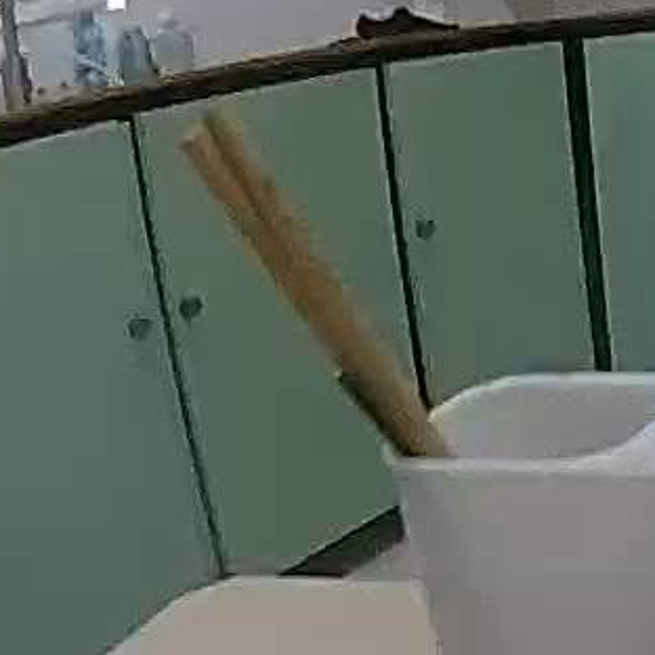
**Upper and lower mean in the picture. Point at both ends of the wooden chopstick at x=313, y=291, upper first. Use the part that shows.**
x=196, y=118 and x=435, y=463

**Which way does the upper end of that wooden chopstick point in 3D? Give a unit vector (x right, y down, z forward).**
x=-0.58, y=-0.80, z=-0.18

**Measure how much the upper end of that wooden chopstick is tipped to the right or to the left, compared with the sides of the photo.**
35° to the left.

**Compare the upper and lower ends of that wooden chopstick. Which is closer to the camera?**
The upper end.

